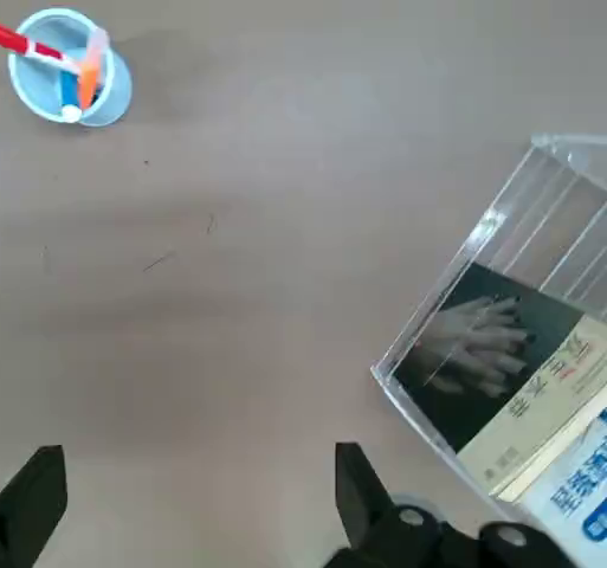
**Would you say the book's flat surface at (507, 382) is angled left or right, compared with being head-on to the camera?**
Left.

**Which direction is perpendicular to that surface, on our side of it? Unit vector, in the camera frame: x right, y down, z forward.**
[-0.77, -0.49, -0.41]

